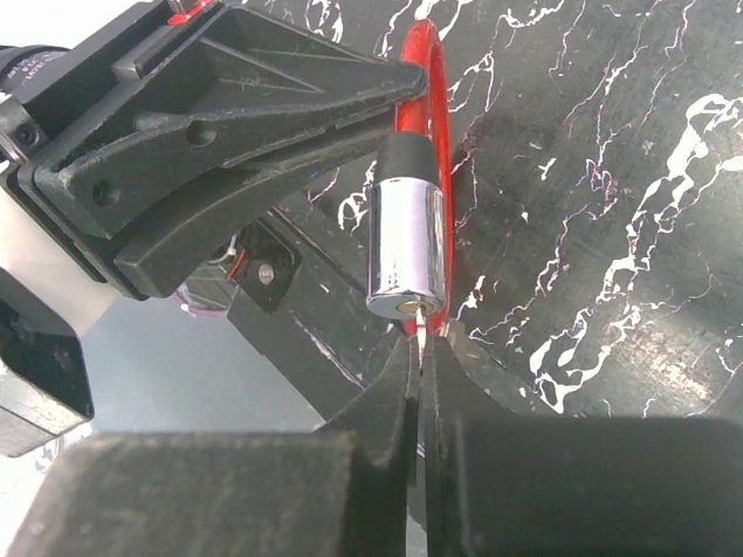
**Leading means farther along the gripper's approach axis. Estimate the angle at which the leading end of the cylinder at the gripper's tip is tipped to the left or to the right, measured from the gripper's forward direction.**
1 deg to the left.

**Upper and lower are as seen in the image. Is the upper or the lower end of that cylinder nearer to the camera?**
The lower end.

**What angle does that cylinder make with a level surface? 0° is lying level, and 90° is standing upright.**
21 deg.

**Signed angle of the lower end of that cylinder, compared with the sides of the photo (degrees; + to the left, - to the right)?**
0

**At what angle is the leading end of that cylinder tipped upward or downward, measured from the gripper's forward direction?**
18 deg upward.

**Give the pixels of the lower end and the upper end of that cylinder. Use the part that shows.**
x=405, y=319 and x=405, y=132

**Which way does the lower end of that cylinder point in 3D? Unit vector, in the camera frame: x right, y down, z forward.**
x=-0.02, y=0.93, z=-0.37

